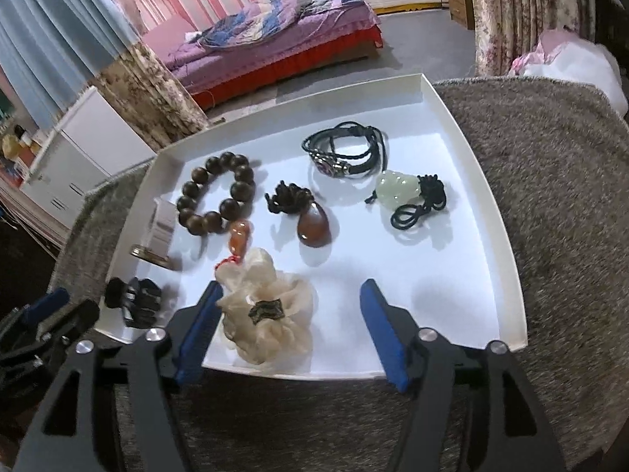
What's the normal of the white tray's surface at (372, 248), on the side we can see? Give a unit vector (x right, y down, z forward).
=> (-0.30, -0.45, -0.84)
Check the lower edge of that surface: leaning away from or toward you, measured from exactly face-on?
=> toward me
